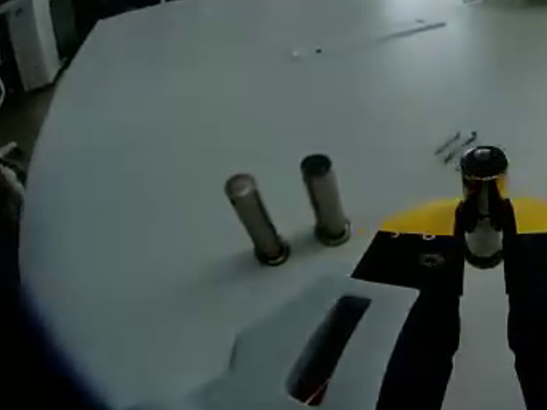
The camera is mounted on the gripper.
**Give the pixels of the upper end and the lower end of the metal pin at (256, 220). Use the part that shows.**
(235, 175) and (279, 264)

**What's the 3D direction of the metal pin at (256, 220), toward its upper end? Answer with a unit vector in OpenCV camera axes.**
(-0.26, -0.68, -0.69)

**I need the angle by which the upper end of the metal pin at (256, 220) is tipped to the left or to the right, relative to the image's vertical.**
26 deg left.

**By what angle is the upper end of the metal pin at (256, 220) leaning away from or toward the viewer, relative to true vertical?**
2 deg away.

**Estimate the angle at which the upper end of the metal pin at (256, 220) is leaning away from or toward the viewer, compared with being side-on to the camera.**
46 deg toward.

